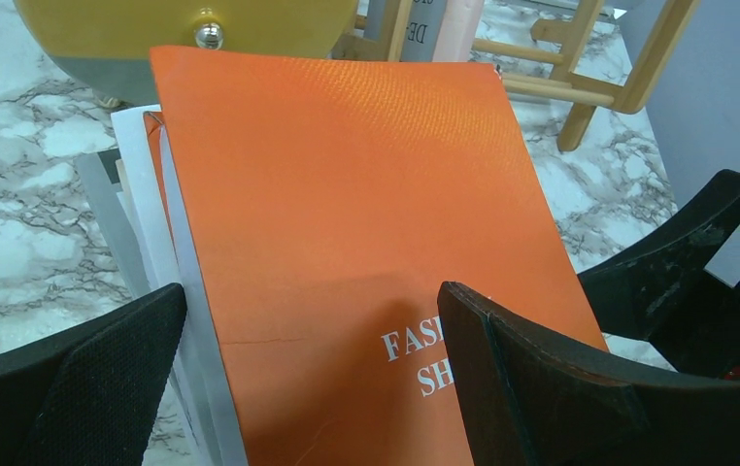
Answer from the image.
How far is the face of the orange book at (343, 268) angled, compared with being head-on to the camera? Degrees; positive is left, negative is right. -26
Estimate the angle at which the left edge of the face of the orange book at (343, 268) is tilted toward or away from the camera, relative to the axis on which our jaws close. toward the camera by 23 deg
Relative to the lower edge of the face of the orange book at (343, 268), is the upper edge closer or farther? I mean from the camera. farther
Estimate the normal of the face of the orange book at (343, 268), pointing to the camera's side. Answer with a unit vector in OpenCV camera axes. [0.48, -0.29, -0.83]
